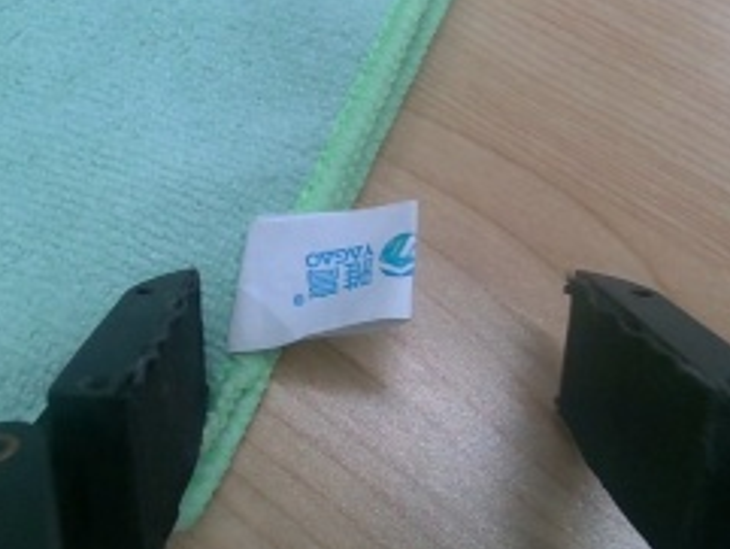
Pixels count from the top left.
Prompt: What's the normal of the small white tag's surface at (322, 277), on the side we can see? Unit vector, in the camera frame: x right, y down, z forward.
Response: x=-0.26, y=-0.26, z=-0.93

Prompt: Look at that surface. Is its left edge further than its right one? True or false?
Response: True

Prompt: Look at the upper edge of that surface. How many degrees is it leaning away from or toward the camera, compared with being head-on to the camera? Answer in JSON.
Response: {"direction": "away", "degrees": 15}

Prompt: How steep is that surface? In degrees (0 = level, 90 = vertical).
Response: 19 degrees

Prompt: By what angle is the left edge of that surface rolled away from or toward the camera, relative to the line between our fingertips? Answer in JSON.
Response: {"direction": "away", "degrees": 18}

